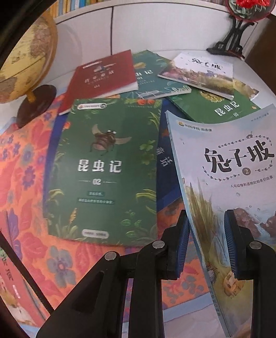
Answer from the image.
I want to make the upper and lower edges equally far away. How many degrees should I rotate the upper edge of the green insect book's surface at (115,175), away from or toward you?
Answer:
Turn it toward me by 17°.
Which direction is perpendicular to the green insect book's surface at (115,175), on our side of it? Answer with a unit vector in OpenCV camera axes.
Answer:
[-0.05, -0.33, -0.94]
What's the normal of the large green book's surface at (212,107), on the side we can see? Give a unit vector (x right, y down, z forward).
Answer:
[-0.13, -0.43, -0.89]
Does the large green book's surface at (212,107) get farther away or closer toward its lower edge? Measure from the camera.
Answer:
Closer.
